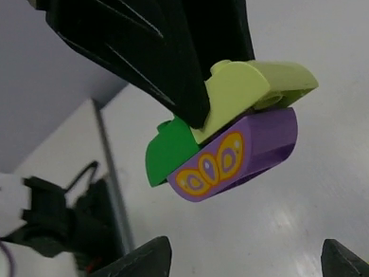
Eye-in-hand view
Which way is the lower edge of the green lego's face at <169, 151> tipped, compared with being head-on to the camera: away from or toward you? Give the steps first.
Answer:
Normal (right, down, forward): [-0.76, 0.16, -0.63]
Result: Away from me.
